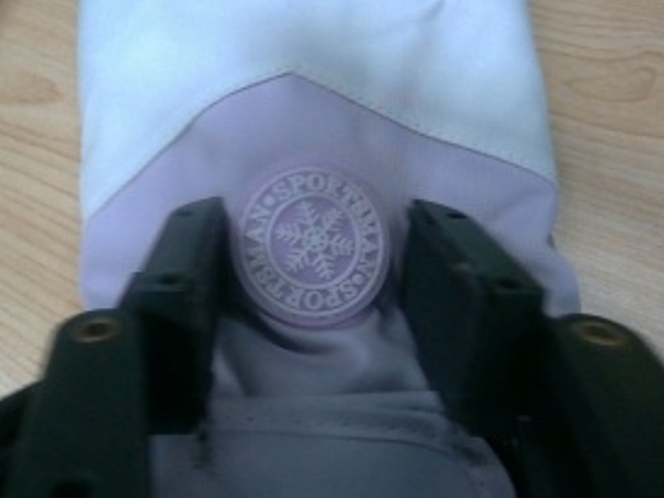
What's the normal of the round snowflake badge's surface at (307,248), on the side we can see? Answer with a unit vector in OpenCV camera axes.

(0.09, -0.01, -1.00)

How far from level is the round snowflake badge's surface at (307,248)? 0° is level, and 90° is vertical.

18 degrees.

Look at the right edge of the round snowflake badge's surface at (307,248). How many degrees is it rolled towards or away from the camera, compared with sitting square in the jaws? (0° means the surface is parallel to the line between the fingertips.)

Towards by 3 degrees.

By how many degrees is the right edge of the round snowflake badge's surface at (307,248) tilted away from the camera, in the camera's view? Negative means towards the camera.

3

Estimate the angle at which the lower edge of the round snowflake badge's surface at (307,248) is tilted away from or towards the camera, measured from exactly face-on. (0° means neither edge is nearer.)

Towards by 1 degree.

